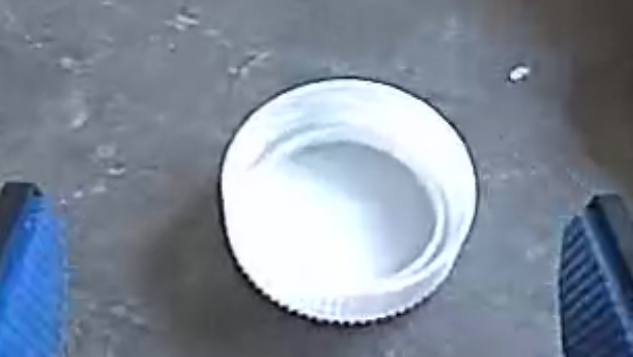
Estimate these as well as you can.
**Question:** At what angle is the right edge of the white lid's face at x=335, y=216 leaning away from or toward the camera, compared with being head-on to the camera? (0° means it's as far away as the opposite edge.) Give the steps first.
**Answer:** Normal (right, down, forward): [0.07, -0.51, -0.86]
Result: 6 deg away from the camera

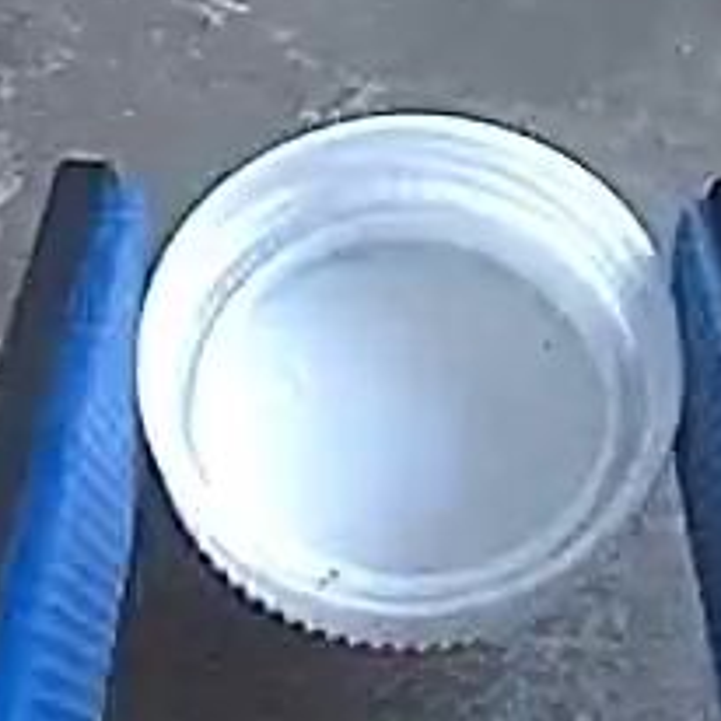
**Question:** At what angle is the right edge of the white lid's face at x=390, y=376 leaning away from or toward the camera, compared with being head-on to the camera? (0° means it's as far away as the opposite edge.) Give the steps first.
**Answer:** Normal (right, down, forward): [-0.08, -0.30, -0.95]
Result: 4 deg toward the camera

